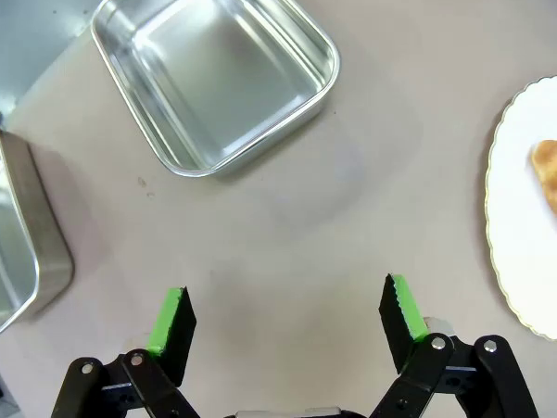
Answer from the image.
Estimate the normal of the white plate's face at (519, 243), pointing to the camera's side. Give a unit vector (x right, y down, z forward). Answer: [-0.03, -0.08, -1.00]
